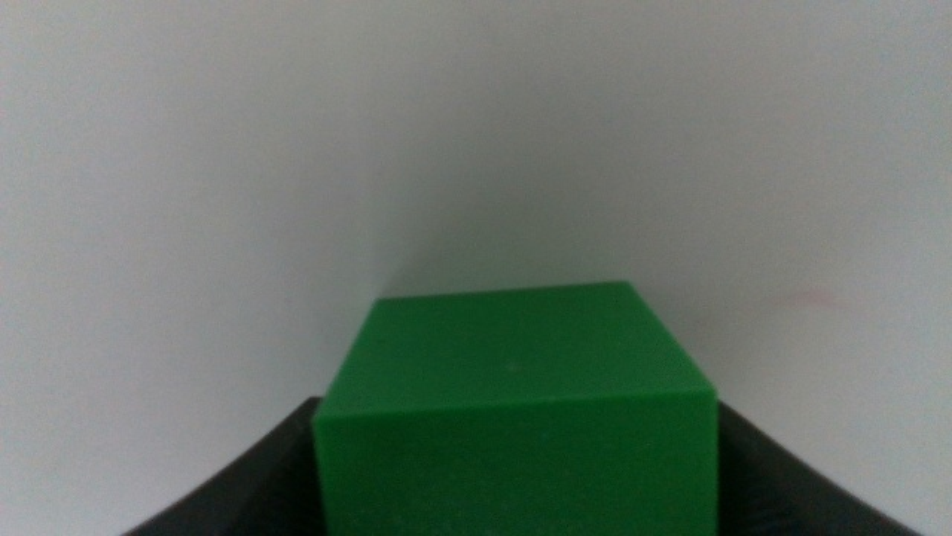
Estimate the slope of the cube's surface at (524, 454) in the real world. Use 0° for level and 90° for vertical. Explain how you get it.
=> Normal (right, down, forward): (0.06, 0.14, -0.99)
Up: (-0.01, 0.18, -0.98)
Result: 5 deg
